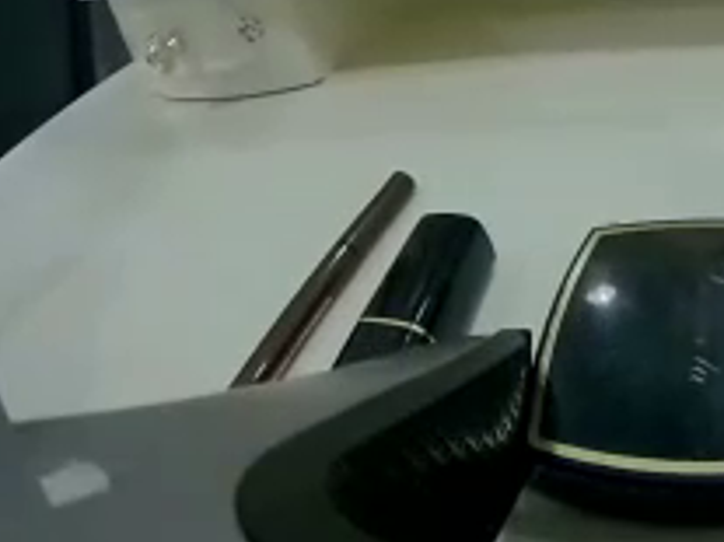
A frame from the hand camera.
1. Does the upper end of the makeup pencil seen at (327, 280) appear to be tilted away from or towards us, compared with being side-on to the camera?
away
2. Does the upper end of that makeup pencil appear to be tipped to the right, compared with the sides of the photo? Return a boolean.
true
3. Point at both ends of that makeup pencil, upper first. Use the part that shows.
(408, 174) and (247, 397)
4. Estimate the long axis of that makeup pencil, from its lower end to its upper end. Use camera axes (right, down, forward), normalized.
[0.52, -0.75, 0.41]
